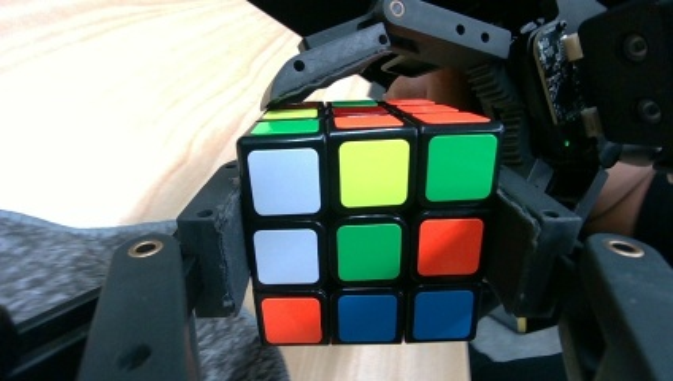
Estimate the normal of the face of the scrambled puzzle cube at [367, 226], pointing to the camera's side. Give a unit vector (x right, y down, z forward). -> (0.02, 0.29, -0.96)
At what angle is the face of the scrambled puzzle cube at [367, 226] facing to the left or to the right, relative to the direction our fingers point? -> To the right by 1 deg.
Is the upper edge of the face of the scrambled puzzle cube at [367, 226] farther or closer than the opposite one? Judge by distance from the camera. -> Closer.
